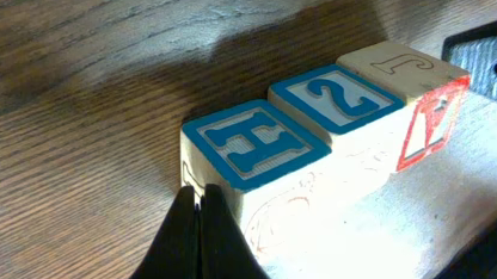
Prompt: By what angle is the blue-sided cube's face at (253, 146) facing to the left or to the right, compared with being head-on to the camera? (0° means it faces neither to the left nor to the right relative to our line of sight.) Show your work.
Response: Normal (right, down, forward): [0.05, -0.77, -0.64]
Result: To the right by 5 deg

